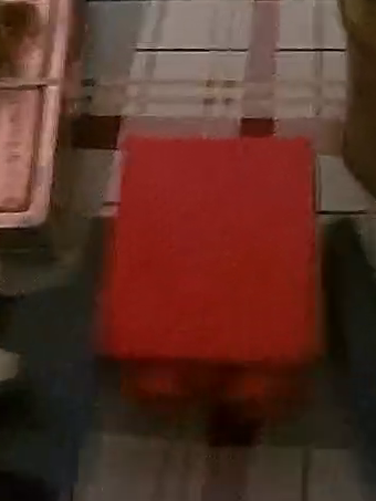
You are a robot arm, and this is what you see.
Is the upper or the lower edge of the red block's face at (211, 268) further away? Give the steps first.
Normal (right, down, forward): [-0.10, -0.33, -0.94]
Result: Upper.
